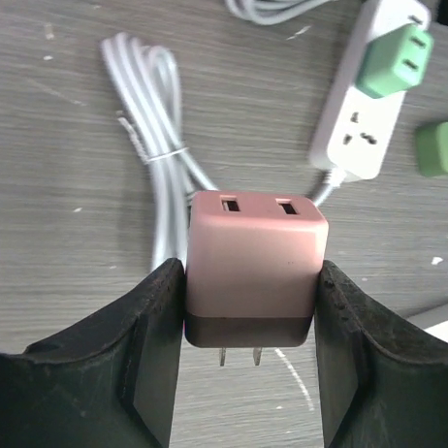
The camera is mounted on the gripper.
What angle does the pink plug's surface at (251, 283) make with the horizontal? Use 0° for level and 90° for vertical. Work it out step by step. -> Normal (right, down, forward): [0.07, 0.36, -0.93]
Up: [0.29, 0.03, -0.96]
Result: 23°
